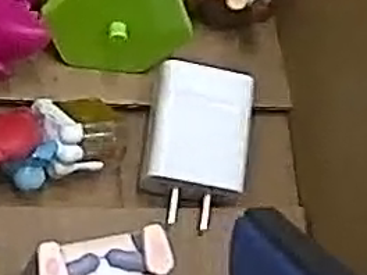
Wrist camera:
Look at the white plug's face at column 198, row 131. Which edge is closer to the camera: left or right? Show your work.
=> Normal (right, down, forward): (0.24, -0.30, -0.92)
Result: Left.
